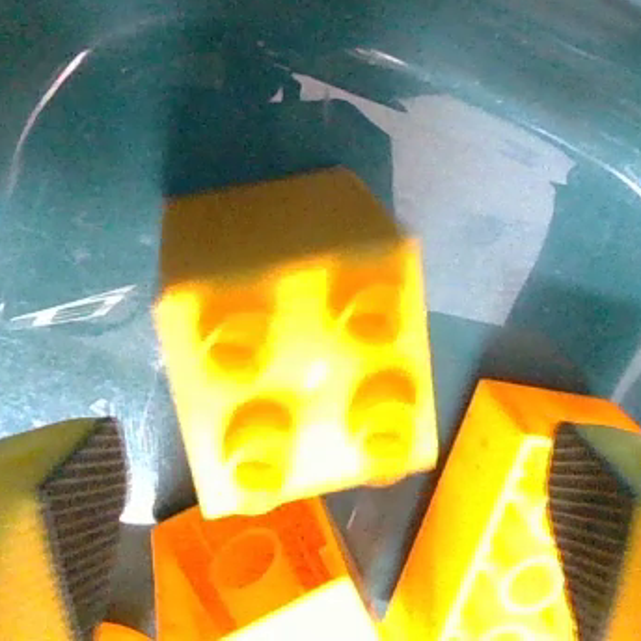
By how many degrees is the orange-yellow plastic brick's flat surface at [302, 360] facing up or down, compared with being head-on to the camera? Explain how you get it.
Normal (right, down, forward): [0.19, 0.39, -0.90]
Result: 27 degrees down
